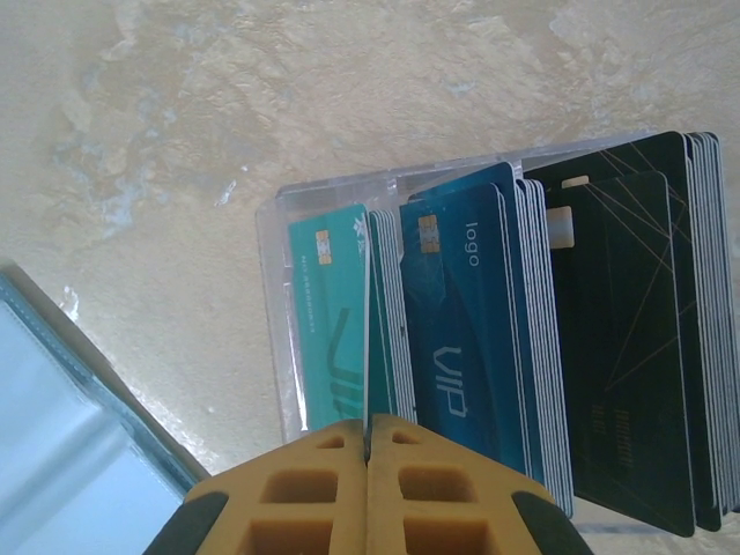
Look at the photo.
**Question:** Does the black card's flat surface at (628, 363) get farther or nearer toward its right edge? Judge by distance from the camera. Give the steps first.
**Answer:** Normal (right, down, forward): x=-0.79, y=0.10, z=-0.61
Result: Nearer.

